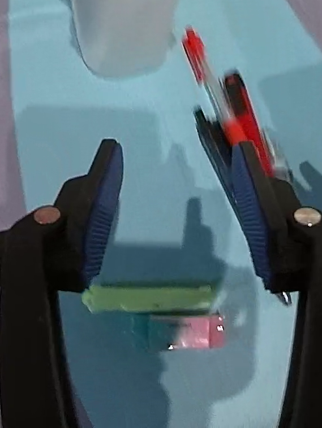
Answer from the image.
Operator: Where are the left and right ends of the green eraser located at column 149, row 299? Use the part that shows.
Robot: column 82, row 296 and column 217, row 297
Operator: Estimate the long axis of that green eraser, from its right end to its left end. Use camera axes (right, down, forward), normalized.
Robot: x=-0.99, y=-0.03, z=-0.13
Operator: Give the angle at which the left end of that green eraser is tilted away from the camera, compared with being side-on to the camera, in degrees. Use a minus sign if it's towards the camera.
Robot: -6
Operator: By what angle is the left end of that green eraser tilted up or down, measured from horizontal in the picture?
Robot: 1 deg up
